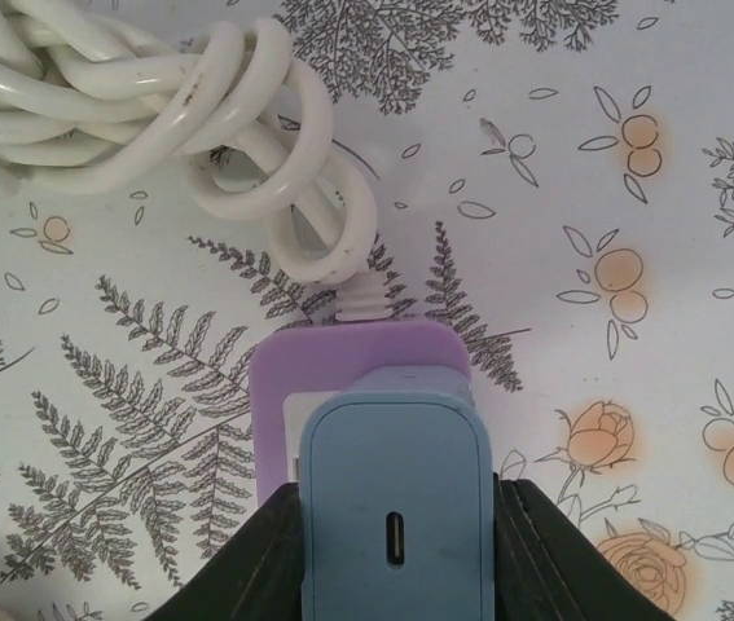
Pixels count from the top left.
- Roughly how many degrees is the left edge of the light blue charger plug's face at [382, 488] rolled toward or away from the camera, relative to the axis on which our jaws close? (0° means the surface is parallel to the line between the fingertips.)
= Away from the camera by 1°
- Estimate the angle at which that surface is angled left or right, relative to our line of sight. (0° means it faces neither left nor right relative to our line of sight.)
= Left by 5°
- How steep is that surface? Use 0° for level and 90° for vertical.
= 2°
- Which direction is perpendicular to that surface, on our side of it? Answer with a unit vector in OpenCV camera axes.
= x=-0.11, y=-0.03, z=-0.99
